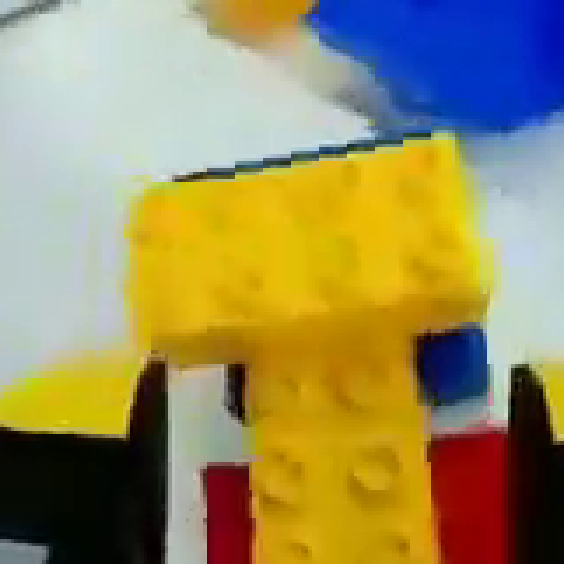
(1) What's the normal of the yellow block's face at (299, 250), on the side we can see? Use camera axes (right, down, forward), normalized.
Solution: x=-0.21, y=-0.36, z=-0.91
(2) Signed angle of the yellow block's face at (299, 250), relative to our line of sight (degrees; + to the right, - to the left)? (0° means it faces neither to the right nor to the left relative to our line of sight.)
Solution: -12
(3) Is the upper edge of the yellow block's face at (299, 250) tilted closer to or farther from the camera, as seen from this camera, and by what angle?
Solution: farther from the camera by 24°
